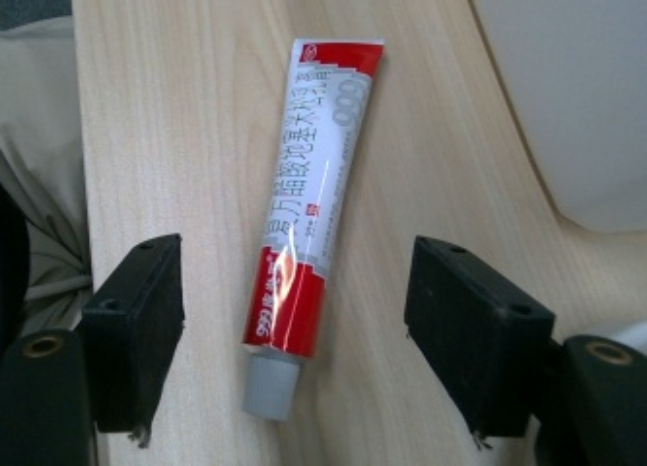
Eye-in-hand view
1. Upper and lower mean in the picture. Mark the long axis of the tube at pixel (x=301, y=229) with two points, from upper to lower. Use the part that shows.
(x=338, y=35) and (x=264, y=418)
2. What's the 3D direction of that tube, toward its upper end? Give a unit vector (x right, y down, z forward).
[0.16, -0.92, 0.35]
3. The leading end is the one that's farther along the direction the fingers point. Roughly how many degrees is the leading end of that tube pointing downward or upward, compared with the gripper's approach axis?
up by 53 degrees
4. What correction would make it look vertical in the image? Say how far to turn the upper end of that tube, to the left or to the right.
turn it left by 11 degrees
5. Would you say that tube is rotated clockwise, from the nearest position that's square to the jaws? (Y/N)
Y
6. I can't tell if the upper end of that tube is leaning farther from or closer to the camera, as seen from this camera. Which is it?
farther
